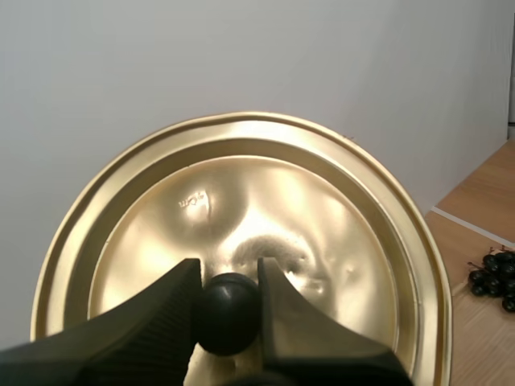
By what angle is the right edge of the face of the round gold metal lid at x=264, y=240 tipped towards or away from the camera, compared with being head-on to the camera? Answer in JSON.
{"direction": "towards", "degrees": 3}
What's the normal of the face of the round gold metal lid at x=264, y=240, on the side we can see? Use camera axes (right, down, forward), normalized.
[-0.07, -0.22, -0.97]
